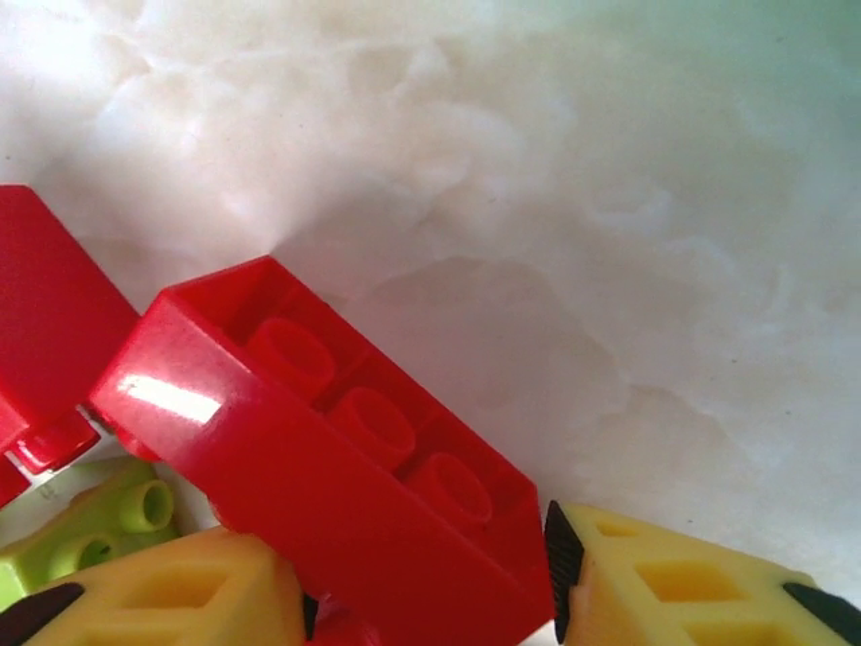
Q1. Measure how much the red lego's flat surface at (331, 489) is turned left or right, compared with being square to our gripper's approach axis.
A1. 1 deg left.

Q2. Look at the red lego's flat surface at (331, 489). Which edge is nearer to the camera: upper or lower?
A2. Upper.

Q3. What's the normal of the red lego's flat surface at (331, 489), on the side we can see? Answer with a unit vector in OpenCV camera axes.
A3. x=-0.02, y=0.22, z=-0.97

